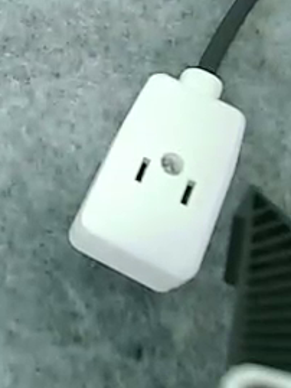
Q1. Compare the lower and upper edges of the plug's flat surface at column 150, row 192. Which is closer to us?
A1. lower

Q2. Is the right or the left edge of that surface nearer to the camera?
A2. left

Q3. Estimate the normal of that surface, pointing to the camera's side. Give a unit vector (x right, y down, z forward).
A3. [0.28, -0.31, -0.91]

